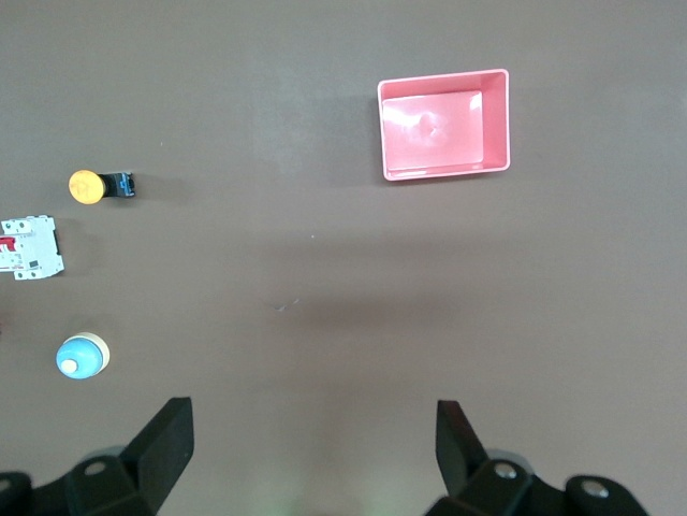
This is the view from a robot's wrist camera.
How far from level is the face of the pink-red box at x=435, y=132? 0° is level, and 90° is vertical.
1 degree
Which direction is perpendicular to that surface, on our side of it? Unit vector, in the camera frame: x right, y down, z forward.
(-0.01, 0.22, -0.98)
